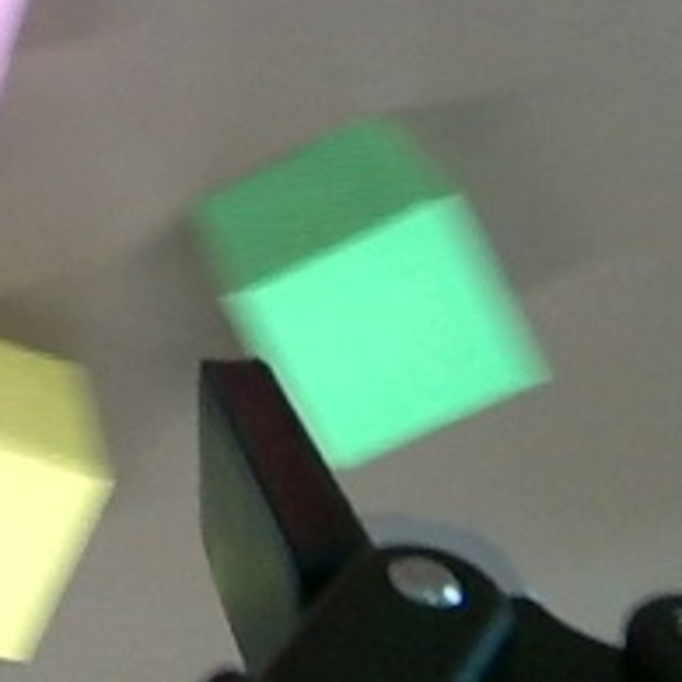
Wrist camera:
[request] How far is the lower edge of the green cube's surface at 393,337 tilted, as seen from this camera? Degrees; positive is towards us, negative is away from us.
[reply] -31
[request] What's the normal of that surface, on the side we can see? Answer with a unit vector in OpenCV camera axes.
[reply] x=0.25, y=0.50, z=-0.83
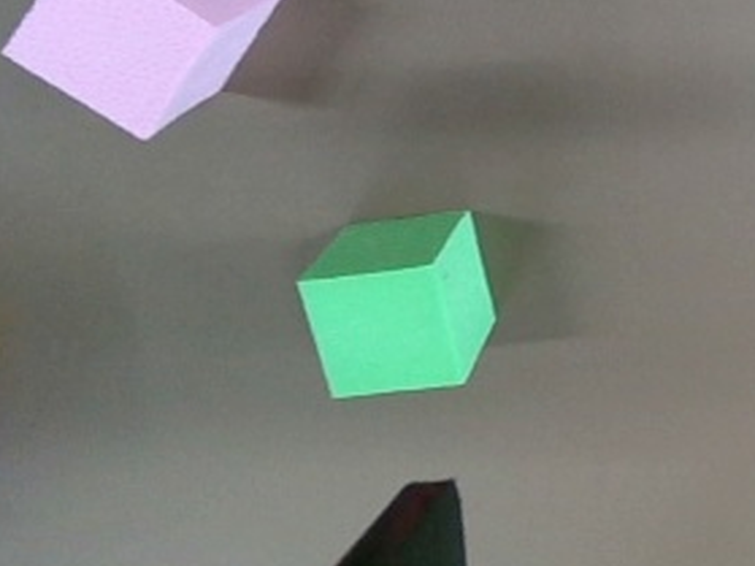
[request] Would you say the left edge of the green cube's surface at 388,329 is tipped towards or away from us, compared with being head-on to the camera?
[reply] away
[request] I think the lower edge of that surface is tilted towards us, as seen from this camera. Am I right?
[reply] no
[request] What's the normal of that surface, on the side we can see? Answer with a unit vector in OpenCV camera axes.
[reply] x=-0.31, y=0.44, z=-0.84
